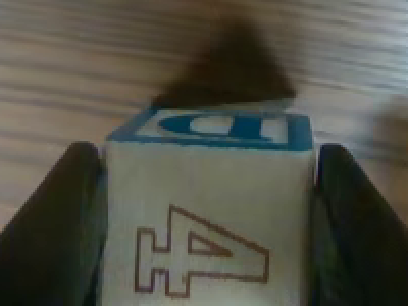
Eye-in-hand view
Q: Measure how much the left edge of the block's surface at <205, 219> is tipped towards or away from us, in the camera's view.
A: away from us by 1°
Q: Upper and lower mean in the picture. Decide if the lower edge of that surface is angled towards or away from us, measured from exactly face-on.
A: away from us
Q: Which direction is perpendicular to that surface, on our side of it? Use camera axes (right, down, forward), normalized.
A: (-0.02, 0.29, -0.96)
